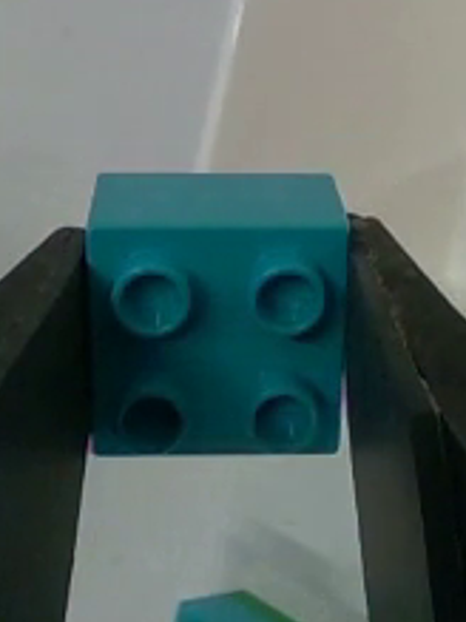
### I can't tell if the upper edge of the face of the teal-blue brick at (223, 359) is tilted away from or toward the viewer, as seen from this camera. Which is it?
toward

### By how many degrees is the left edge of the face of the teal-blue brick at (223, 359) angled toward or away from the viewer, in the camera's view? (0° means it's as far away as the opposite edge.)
1° toward

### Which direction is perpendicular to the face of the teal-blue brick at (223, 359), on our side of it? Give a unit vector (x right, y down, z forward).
(0.02, 0.37, -0.93)

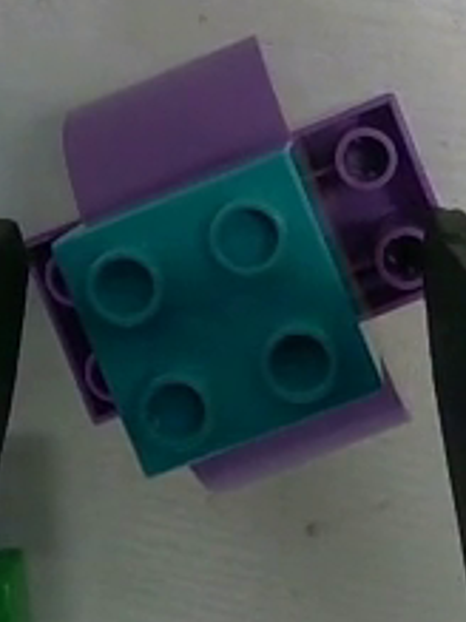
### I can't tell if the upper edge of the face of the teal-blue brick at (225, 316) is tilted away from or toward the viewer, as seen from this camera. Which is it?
toward

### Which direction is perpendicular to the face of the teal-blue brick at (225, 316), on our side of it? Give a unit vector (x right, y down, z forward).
(-0.08, 0.20, -0.98)

